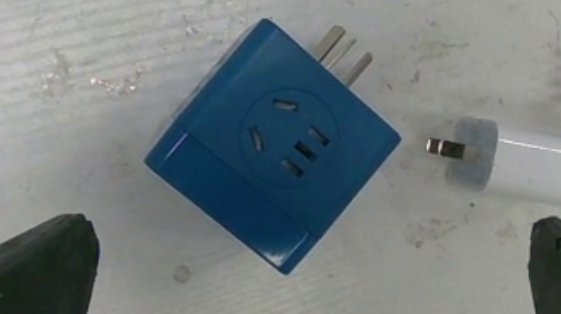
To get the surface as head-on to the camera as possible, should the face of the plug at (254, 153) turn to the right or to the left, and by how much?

Turn it left by 6 deg.

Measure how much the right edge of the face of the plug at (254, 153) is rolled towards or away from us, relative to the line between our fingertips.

Away by 13 deg.

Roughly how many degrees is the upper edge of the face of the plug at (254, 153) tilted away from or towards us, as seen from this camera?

Towards by 4 deg.

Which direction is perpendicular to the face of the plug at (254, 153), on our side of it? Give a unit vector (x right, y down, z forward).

[0.14, 0.07, -0.99]

